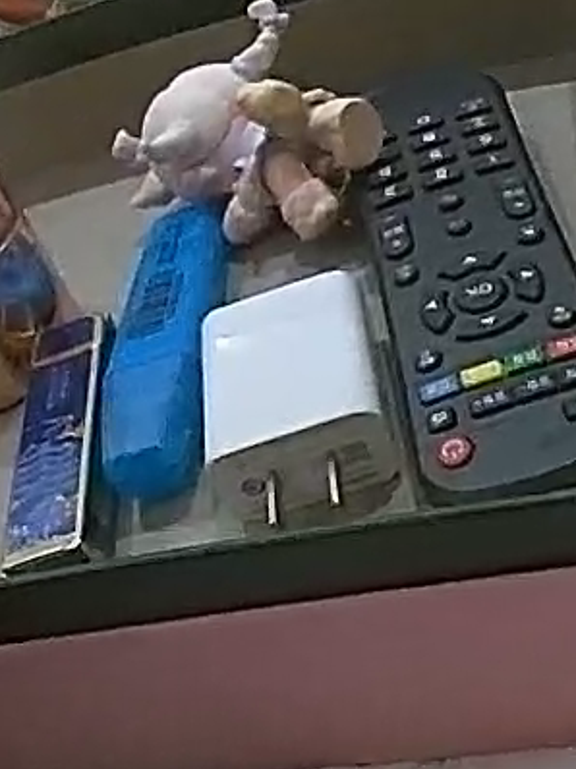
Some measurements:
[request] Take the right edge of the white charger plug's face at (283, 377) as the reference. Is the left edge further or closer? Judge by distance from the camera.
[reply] Further.
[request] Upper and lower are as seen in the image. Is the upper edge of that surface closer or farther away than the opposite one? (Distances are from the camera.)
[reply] Farther away.
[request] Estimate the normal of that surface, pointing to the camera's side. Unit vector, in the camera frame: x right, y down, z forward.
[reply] x=-0.35, y=-0.67, z=-0.65
